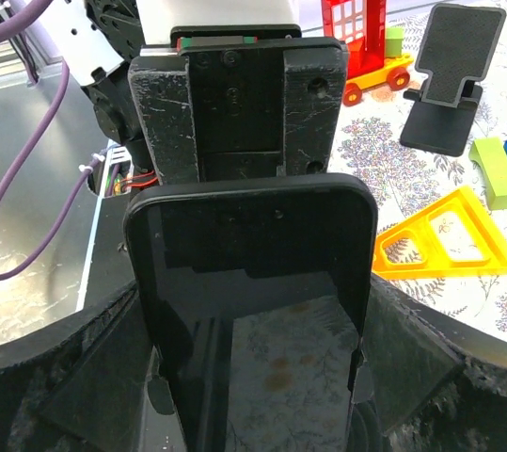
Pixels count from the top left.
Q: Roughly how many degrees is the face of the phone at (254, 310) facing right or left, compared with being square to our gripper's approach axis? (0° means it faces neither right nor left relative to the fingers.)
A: Right by 4°.
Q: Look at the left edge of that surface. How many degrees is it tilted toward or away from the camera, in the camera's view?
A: Toward by 3°.
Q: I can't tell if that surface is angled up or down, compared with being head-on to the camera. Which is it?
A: Down.
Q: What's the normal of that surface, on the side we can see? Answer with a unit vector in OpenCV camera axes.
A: (0.04, 0.43, -0.90)
